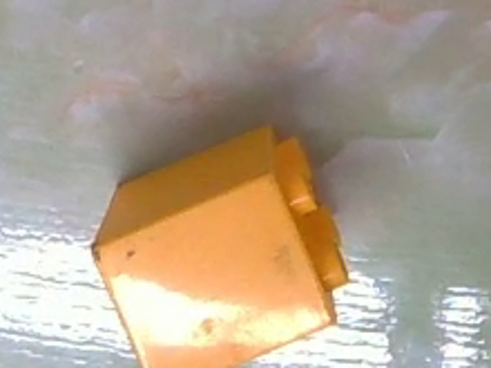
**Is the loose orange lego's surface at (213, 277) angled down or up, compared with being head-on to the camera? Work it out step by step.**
Normal (right, down, forward): (-0.03, 0.37, -0.93)
Result: down

